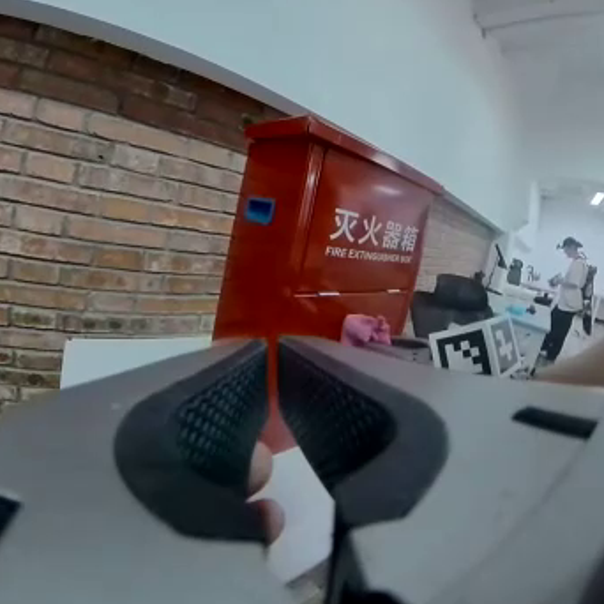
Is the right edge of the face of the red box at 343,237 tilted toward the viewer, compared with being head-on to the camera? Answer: nope
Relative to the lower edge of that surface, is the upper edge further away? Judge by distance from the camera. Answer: nope
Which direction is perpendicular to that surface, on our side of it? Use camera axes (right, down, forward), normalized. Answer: (0.58, 0.39, -0.71)
